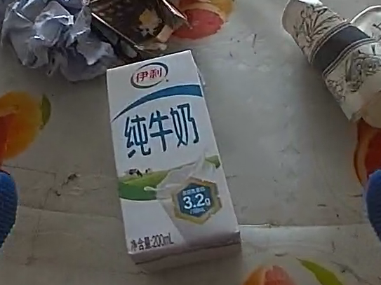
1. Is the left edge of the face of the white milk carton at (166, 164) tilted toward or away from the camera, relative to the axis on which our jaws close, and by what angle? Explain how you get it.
Normal (right, down, forward): x=-0.13, y=-0.44, z=-0.89
Line between the fingertips: x=1.00, y=0.00, z=0.00
Result: away by 8°
